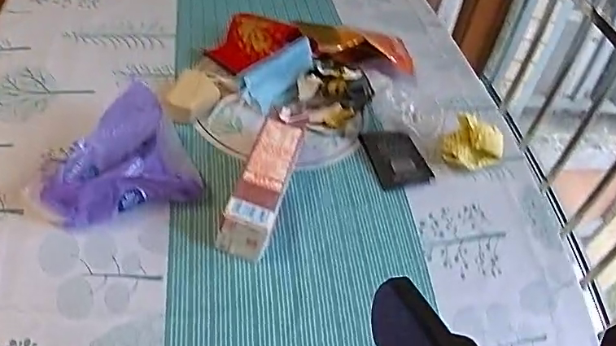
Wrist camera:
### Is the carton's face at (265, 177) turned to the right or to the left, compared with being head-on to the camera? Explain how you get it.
Normal (right, down, forward): (0.25, -0.62, -0.74)
Result: To the right

